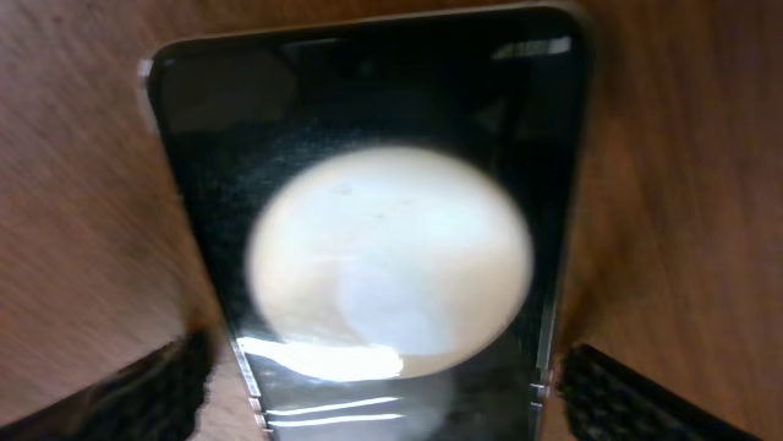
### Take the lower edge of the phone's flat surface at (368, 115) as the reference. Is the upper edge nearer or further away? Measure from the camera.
Nearer

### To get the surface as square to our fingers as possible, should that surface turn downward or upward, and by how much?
Turn it 3 deg down

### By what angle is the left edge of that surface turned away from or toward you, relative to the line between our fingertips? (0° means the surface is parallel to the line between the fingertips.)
3 deg toward

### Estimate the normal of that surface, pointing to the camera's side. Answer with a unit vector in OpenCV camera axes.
[0.04, 0.39, -0.92]

